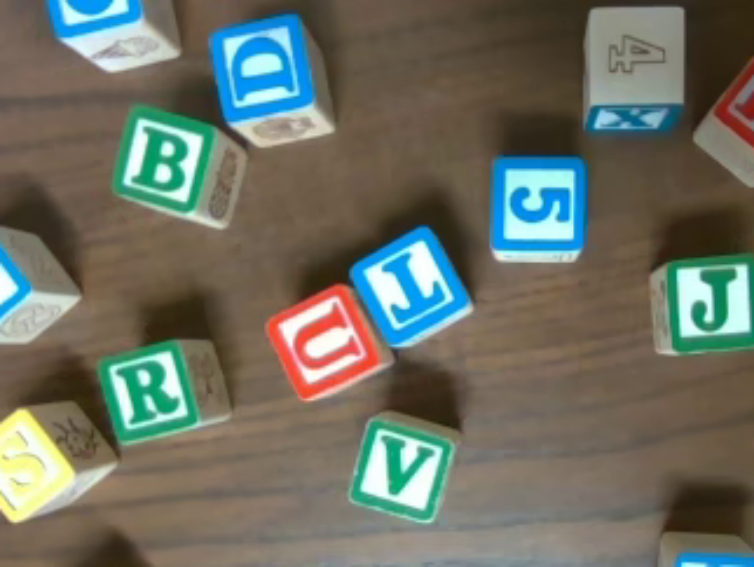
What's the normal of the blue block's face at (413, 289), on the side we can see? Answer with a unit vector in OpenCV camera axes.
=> x=-0.20, y=-0.09, z=-0.98
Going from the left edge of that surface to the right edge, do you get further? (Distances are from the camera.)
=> nope
